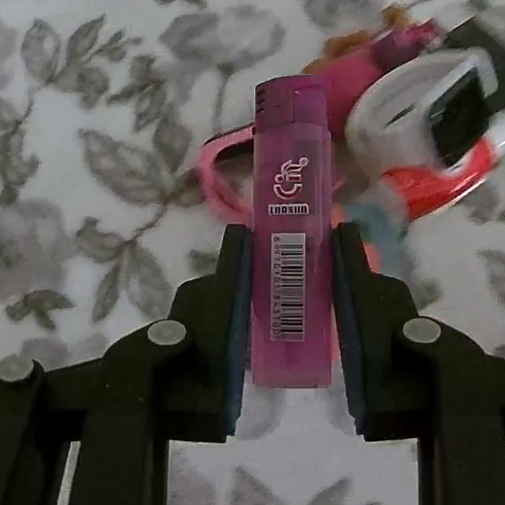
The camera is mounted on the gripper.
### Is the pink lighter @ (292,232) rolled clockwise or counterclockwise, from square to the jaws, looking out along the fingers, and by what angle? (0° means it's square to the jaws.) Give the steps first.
Ends: upper (291,76); lower (292,387)
Axis, lower to upper (right, down, forward): [0.02, -1.00, 0.09]
Fingers: [0.05, -0.52, 0.85]
Result: 0°.

